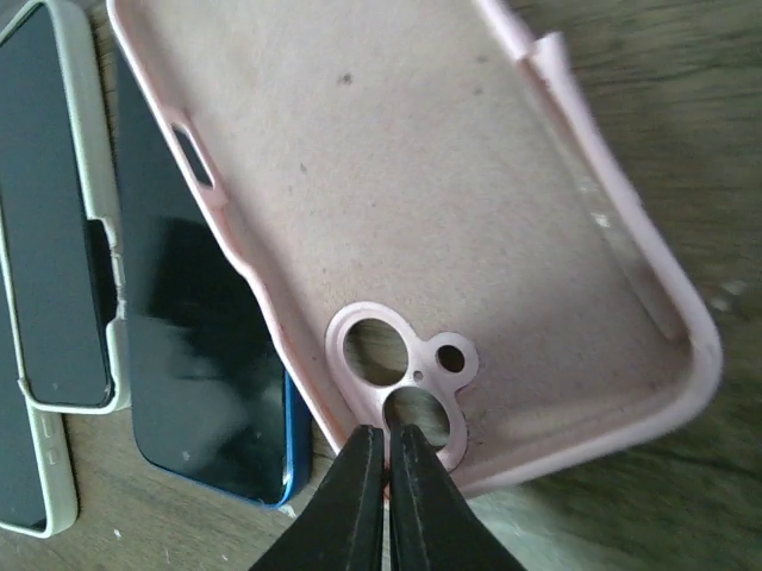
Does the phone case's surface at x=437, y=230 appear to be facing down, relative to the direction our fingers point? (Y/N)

N

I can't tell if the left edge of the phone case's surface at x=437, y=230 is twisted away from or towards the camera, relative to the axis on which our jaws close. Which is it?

Away.

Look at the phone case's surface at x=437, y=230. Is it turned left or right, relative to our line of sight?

Left.

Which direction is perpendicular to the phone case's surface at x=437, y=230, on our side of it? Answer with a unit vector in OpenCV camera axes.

x=-0.46, y=0.13, z=-0.88

